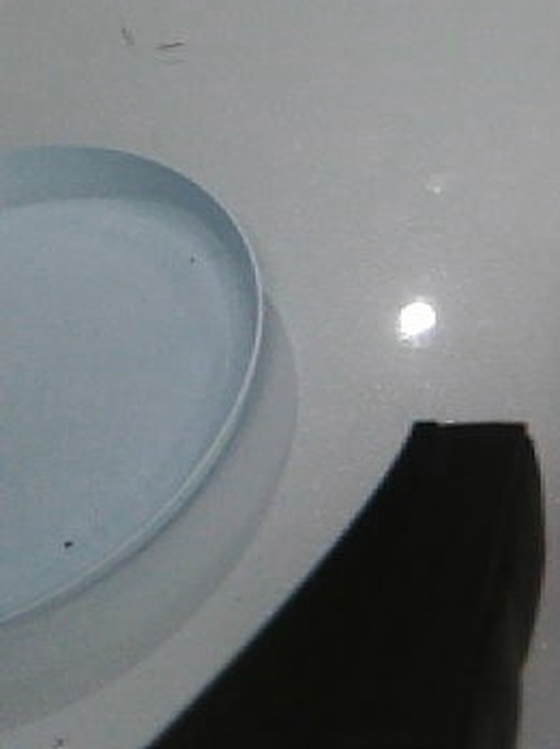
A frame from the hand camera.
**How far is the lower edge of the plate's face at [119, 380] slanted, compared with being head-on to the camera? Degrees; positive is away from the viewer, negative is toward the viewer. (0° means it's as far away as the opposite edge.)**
-30

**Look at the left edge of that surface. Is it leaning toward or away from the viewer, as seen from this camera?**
Away from the viewer.

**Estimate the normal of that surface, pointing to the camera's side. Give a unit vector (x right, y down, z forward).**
[-0.27, -0.47, -0.84]

